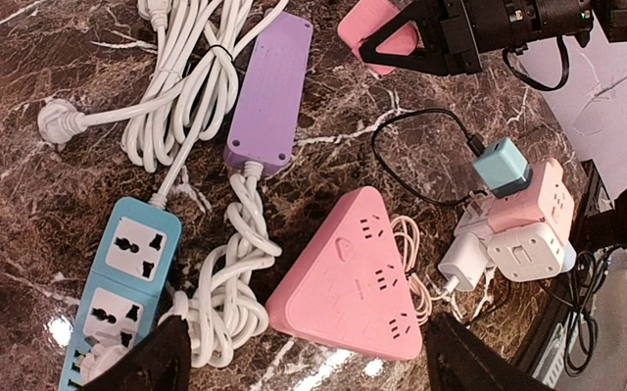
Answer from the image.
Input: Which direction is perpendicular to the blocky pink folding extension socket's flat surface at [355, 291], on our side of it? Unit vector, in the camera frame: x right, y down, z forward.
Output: x=0.54, y=-0.29, z=-0.79
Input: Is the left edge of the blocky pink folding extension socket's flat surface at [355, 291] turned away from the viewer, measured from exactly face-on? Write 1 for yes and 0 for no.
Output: 0
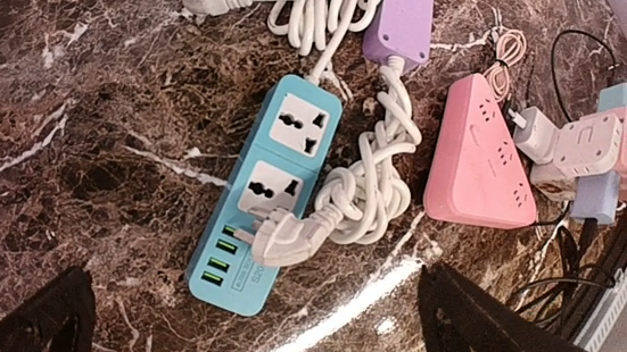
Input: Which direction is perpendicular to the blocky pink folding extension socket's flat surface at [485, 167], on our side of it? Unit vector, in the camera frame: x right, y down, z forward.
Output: x=0.51, y=-0.14, z=-0.85
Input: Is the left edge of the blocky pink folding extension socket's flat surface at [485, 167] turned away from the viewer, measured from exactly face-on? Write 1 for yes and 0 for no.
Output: 0
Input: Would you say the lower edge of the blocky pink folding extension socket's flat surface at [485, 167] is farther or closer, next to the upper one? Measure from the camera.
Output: Closer
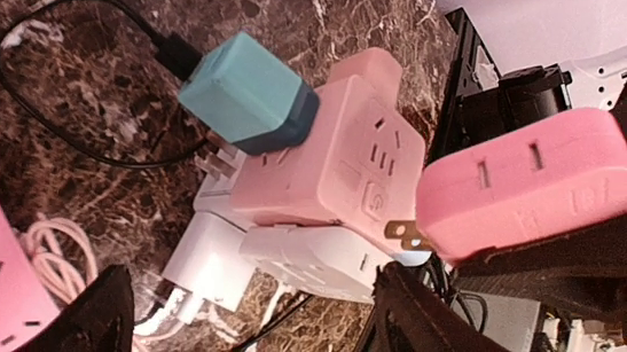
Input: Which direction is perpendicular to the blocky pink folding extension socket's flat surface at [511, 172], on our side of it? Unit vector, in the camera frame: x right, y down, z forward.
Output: x=-0.60, y=-0.44, z=-0.66
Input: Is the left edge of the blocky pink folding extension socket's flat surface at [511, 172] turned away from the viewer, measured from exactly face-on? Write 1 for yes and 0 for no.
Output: 1
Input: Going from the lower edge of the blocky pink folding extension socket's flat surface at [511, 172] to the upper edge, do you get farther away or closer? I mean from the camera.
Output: Farther away
